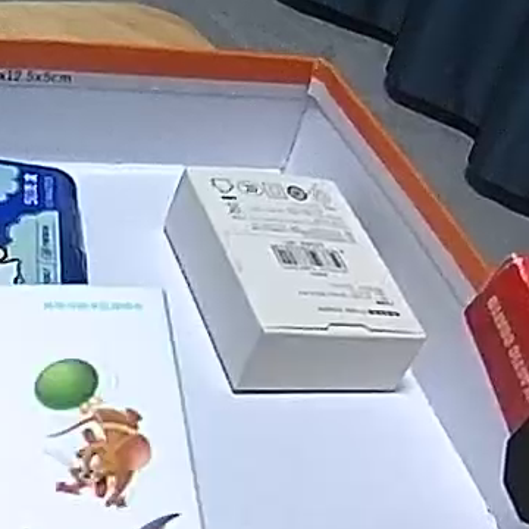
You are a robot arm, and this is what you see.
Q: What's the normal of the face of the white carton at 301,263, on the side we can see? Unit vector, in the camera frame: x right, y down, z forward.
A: x=0.34, y=-0.75, z=-0.57
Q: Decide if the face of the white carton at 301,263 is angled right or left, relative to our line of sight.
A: Right
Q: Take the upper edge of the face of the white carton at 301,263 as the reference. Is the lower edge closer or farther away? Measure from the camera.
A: Closer
